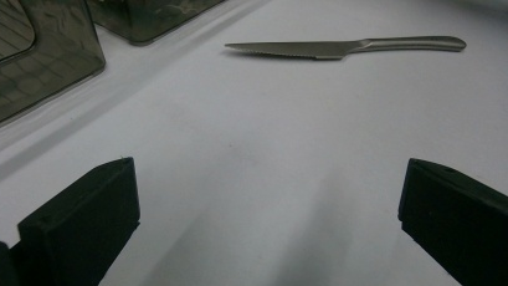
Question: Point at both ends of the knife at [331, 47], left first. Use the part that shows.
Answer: [225, 52] and [466, 41]

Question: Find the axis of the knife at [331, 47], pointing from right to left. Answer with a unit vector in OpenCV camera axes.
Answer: (-0.95, 0.13, -0.29)

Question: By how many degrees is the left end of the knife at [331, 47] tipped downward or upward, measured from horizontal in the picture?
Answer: Down by 2 degrees

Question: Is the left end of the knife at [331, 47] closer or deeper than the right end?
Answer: Closer

